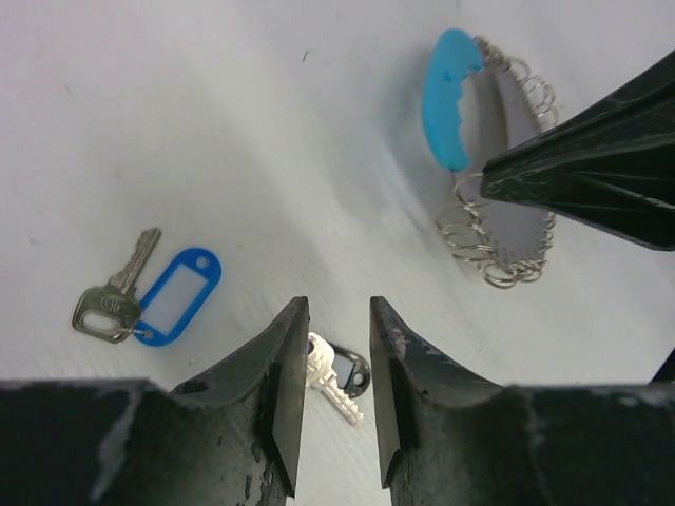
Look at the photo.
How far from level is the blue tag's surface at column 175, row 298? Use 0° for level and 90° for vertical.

2°

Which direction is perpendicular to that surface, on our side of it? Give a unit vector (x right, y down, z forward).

[0.34, -0.22, -0.91]

